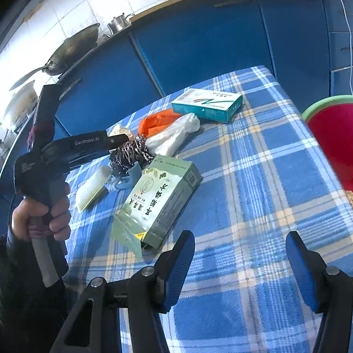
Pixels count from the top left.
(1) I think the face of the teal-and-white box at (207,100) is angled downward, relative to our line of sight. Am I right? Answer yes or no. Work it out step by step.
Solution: Normal (right, down, forward): x=-0.29, y=-0.62, z=-0.73
Result: no
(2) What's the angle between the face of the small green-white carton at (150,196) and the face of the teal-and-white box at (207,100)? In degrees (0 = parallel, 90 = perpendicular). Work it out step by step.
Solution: Normal (right, down, forward): x=-0.52, y=-0.56, z=-0.64
Other normal: x=-0.29, y=-0.62, z=-0.73
Result: 15 deg
